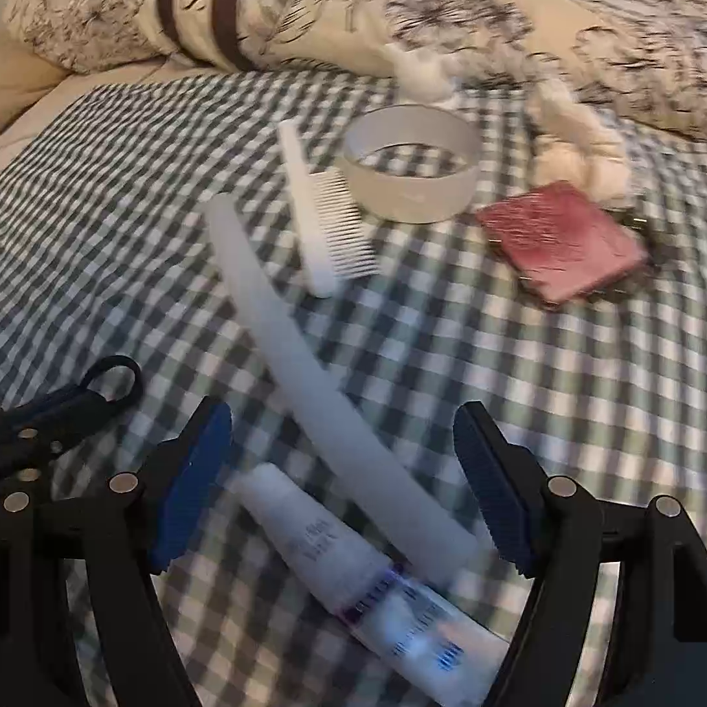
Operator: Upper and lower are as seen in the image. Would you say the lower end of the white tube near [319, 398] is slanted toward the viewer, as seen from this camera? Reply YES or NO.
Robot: YES
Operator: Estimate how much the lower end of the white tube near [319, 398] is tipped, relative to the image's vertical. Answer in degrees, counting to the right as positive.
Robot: 34
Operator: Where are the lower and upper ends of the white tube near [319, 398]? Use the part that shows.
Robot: [451, 580] and [200, 205]
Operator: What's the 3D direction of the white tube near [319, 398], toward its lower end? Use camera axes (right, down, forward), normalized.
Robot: [0.55, 0.72, -0.43]
